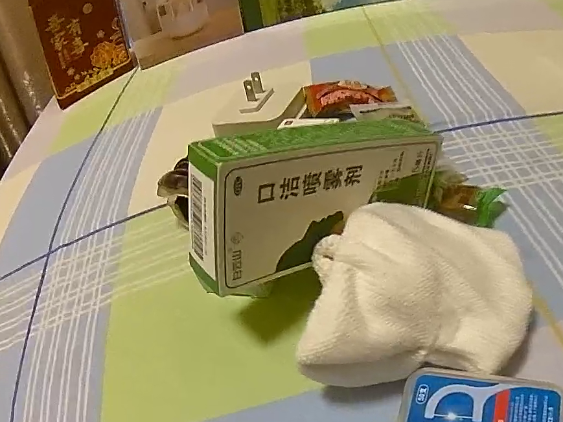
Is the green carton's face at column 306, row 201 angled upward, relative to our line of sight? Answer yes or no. No
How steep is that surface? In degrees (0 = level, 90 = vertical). 86°
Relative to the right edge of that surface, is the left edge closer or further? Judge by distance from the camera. Closer
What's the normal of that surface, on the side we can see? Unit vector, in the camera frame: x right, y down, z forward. (0.51, 0.37, -0.78)
